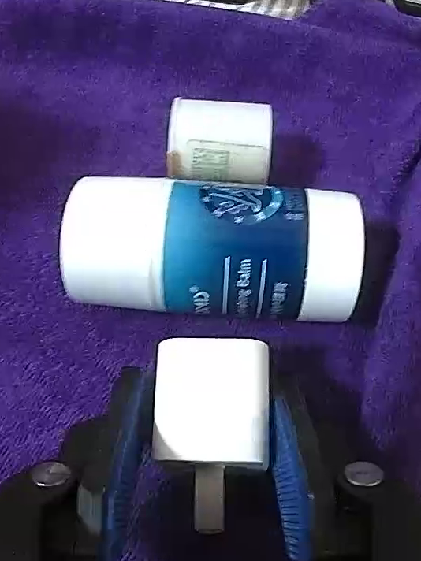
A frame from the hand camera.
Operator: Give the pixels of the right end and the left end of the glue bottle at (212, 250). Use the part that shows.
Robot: (363, 266) and (60, 235)
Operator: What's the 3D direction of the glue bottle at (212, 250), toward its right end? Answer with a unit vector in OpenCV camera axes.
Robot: [0.99, 0.11, -0.06]
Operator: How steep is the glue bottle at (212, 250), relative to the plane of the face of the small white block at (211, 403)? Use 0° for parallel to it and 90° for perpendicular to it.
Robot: 4 deg
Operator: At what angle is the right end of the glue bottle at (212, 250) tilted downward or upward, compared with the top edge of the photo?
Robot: 6 deg down
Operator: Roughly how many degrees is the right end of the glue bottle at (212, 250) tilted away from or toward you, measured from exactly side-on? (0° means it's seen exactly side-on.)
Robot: 4 deg toward
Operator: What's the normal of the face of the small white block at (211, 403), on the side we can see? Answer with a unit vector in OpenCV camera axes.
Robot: [-0.07, -0.47, -0.88]
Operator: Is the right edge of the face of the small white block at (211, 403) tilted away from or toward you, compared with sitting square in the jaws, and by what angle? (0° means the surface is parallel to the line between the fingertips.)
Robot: 5 deg toward
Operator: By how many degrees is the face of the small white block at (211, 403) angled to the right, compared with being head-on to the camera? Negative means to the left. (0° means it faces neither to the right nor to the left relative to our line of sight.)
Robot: -4
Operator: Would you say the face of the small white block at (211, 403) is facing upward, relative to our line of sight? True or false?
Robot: true
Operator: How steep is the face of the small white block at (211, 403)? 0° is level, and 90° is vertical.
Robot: 4 deg
